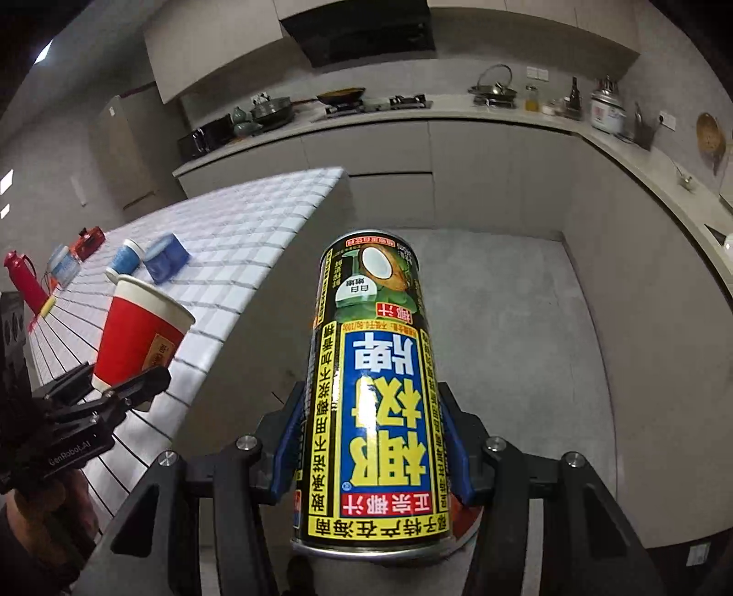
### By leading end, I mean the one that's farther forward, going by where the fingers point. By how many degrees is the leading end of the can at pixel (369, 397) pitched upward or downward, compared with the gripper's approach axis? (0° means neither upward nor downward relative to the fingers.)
40° upward

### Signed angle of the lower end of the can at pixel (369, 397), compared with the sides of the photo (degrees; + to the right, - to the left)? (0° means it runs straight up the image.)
1

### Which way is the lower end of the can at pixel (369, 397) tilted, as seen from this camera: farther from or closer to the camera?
closer to the camera

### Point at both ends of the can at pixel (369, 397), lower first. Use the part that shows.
(372, 562) and (366, 230)

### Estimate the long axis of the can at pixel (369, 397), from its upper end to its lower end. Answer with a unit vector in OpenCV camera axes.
x=0.01, y=0.79, z=-0.62

